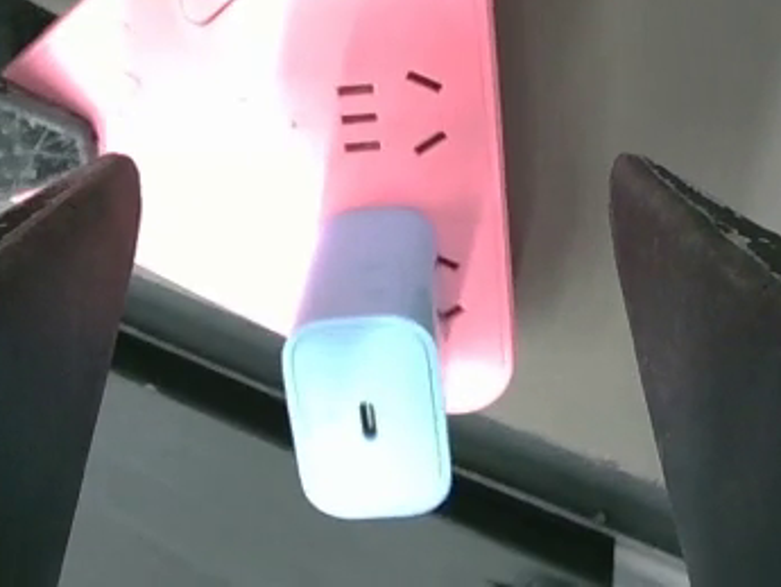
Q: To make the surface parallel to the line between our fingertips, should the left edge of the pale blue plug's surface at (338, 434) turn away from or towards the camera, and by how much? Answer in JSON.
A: {"turn": "towards", "degrees": 7}
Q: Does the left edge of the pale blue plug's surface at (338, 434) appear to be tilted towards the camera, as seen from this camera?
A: no
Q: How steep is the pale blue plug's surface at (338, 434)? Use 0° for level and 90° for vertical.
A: 15 degrees
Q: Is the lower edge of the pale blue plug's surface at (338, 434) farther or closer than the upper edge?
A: farther
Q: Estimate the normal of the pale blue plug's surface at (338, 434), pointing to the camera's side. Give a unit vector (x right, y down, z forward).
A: [-0.11, 0.54, -0.83]
